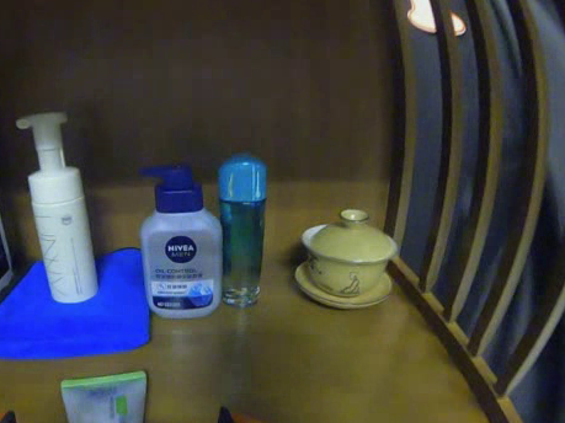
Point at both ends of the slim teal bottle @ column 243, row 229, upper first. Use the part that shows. column 243, row 153 and column 239, row 306
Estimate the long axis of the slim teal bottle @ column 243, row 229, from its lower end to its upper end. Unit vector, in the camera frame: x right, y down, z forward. x=0.05, y=-0.94, z=-0.34
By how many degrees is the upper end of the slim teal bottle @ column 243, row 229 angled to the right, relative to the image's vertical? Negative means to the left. 1
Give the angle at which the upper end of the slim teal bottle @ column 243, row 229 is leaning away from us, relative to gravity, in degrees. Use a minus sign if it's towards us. 2
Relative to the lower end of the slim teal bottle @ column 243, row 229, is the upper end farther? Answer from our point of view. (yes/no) no
